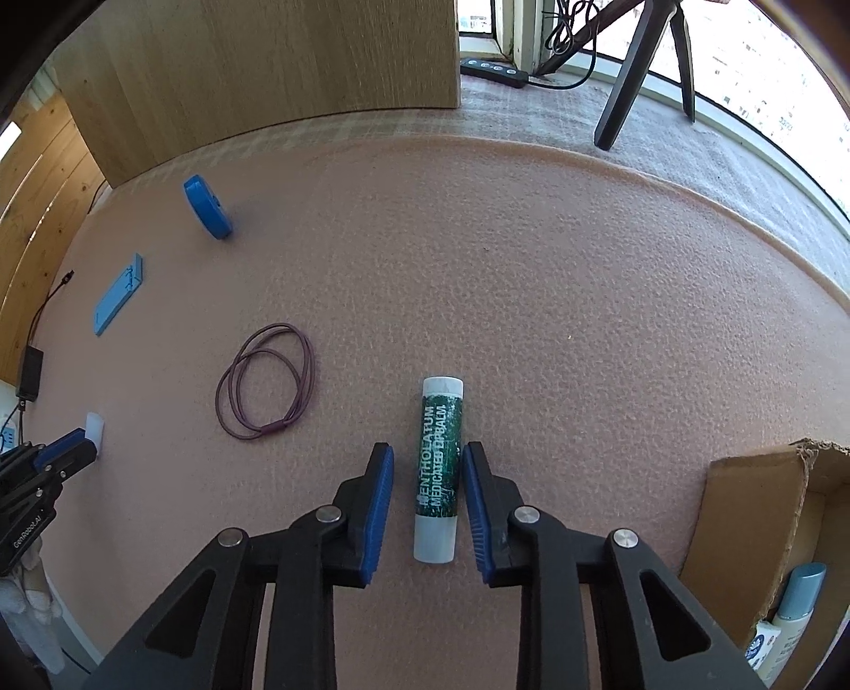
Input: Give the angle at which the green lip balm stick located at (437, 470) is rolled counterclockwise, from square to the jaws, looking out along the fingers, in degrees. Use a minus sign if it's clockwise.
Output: -3
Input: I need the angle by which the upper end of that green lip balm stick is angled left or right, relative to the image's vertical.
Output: 2 degrees right.
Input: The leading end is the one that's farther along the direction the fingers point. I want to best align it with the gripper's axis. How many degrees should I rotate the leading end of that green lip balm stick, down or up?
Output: Turn it 60 degrees down.
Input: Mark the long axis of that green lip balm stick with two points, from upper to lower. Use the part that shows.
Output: (441, 376) and (433, 563)
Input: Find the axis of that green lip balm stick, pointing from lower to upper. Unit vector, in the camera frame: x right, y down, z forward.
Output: (0.05, -0.94, 0.32)
